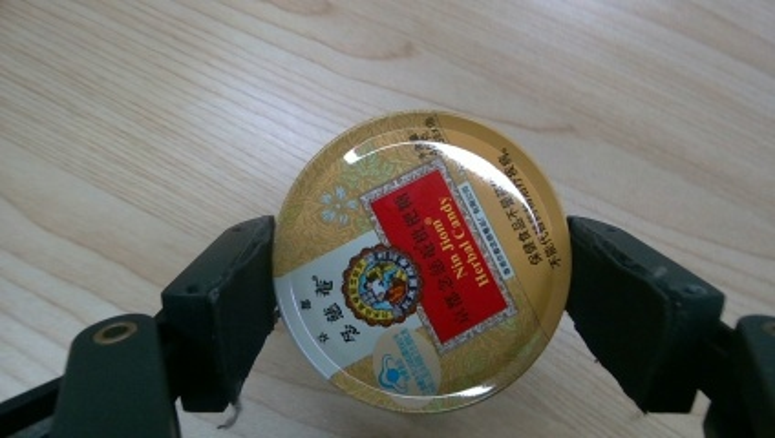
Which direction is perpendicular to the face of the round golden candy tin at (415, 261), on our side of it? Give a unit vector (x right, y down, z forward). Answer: [-0.03, -0.02, -1.00]
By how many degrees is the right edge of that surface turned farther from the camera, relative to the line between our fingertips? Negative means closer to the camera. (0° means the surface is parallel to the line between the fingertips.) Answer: -2
